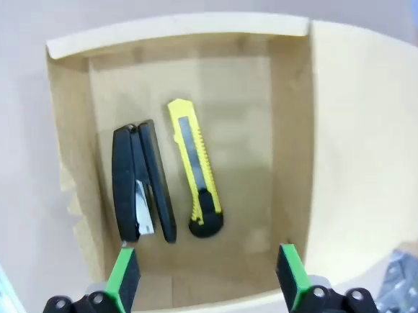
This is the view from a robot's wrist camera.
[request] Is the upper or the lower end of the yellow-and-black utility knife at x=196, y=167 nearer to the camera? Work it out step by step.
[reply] Ends: upper x=179, y=98; lower x=214, y=235
Axis, lower to upper (right, down, forward): [-0.22, -0.95, -0.24]
Result: Upper
